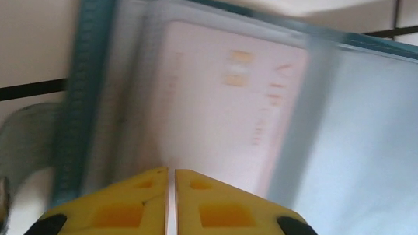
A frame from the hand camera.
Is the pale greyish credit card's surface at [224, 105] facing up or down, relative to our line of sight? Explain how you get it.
Normal (right, down, forward): x=0.43, y=0.37, z=-0.82
Result: down

